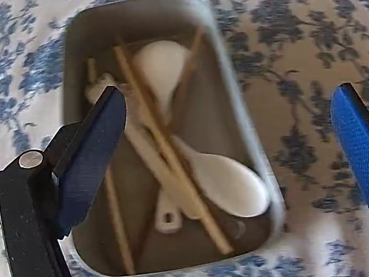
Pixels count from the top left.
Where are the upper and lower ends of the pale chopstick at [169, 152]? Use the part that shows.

[118, 45] and [230, 253]

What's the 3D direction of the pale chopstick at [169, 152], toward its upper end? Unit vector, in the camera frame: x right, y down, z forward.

(-0.44, -0.80, 0.40)

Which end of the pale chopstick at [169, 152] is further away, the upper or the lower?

Upper.

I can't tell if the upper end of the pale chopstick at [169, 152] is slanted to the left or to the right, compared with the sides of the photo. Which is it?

Left.

